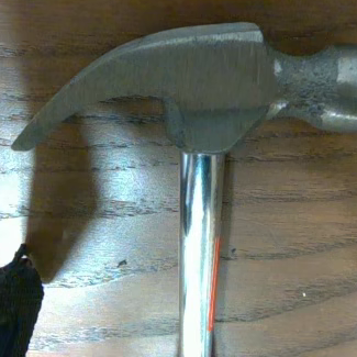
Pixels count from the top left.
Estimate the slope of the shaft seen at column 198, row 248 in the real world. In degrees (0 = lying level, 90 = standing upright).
1°
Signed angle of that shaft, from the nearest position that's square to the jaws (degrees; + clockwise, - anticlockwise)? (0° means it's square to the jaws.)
2
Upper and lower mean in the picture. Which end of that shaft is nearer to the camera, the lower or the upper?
upper
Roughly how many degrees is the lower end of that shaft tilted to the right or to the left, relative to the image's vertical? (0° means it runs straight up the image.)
left by 2°
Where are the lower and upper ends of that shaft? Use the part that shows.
column 195, row 356 and column 201, row 152
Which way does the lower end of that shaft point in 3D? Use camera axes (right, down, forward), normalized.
(0.01, 0.85, 0.53)
